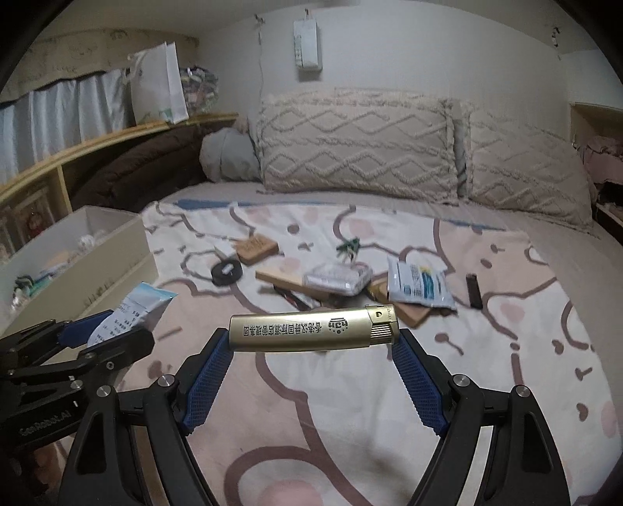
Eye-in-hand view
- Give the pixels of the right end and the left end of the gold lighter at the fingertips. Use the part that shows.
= (398,324) and (228,333)
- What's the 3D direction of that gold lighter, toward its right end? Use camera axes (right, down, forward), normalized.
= [1.00, -0.07, -0.05]
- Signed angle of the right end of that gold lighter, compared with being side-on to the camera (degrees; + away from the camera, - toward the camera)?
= -4
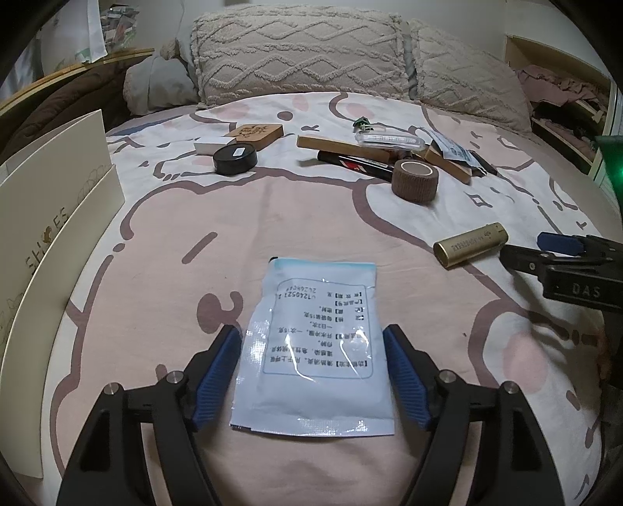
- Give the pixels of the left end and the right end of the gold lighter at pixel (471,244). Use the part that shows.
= (435,258) and (506,230)
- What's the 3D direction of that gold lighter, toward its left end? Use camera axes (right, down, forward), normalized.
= [-0.95, 0.27, -0.18]
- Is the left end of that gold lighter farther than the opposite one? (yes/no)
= no
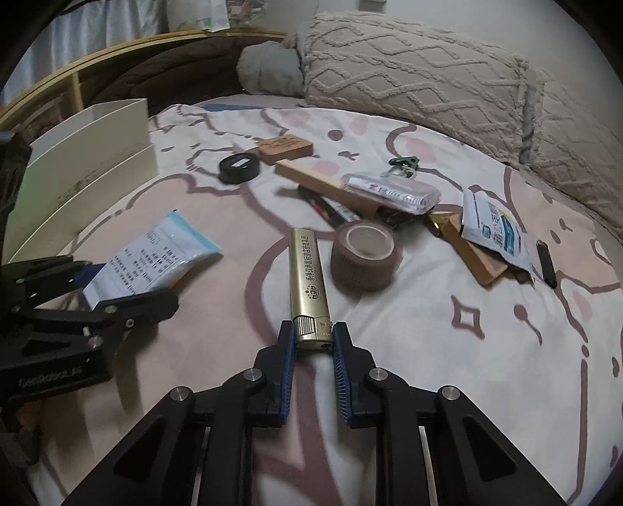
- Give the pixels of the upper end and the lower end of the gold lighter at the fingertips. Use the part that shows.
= (301,227) and (314,350)
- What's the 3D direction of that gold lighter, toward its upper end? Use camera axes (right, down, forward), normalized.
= [-0.09, -0.69, 0.72]
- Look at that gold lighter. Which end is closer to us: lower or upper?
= lower
